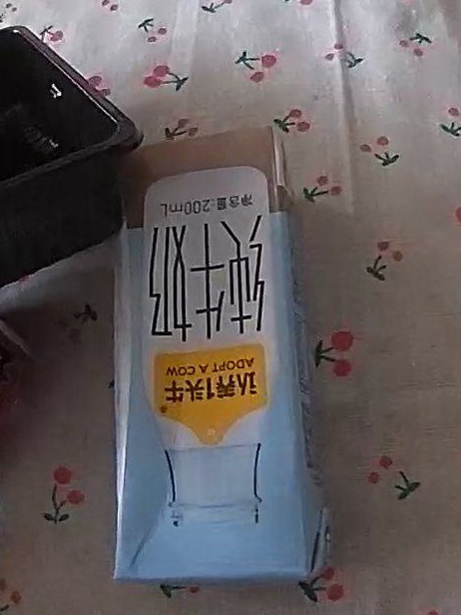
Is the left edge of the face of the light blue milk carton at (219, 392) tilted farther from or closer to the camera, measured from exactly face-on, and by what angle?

farther by 14 deg

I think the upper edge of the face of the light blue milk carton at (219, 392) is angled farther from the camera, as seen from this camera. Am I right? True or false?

true

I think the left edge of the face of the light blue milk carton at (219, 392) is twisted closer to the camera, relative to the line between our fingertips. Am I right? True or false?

false

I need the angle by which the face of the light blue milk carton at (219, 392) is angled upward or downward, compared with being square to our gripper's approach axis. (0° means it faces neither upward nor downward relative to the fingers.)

up by 37 deg

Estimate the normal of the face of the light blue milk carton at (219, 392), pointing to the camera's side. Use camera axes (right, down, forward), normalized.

[-0.22, -0.35, -0.91]

